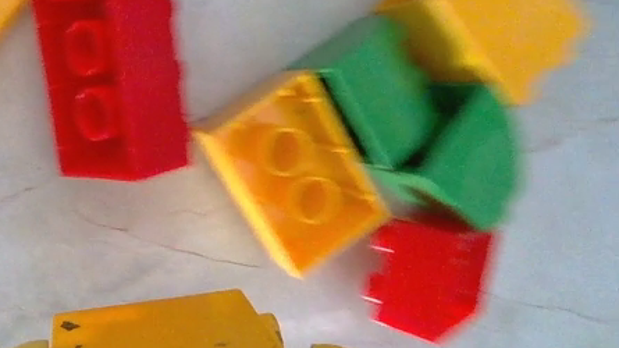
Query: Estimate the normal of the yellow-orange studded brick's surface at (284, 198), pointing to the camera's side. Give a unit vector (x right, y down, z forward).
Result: (0.39, 0.14, -0.91)
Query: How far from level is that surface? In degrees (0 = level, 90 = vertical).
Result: 2 degrees
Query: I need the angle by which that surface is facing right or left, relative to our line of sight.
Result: right by 21 degrees
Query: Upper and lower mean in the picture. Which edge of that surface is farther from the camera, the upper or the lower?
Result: lower
